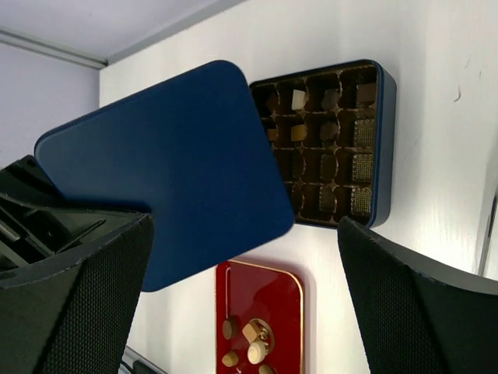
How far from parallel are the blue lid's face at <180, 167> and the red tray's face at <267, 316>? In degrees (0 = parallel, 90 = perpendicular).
53 degrees
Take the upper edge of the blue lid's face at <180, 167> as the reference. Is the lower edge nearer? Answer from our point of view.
no
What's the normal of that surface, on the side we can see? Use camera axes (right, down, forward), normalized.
[0.19, 0.33, -0.93]
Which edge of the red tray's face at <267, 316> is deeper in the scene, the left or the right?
the left edge
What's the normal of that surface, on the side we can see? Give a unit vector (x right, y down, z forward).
[-0.63, 0.01, -0.78]
